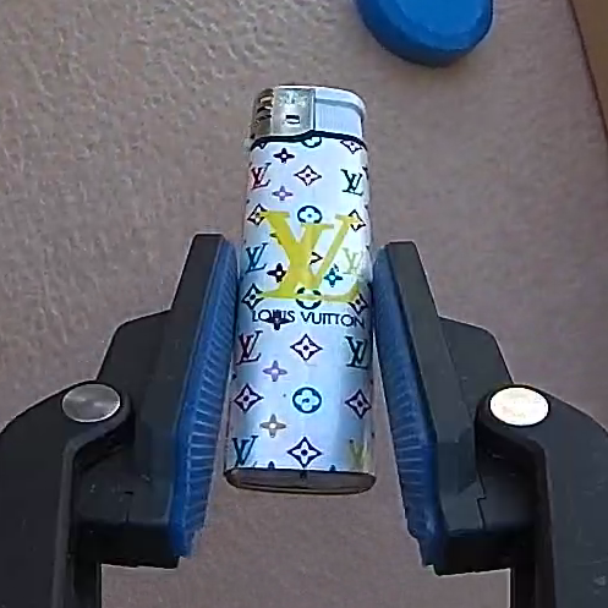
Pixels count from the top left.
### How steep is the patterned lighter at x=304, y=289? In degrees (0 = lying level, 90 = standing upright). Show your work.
Ends: lower x=292, y=492; upper x=316, y=85
Axis, upper to lower (right, down, forward): (-0.05, 0.95, -0.31)
Up: (0.36, -0.14, -0.92)
Result: 7°

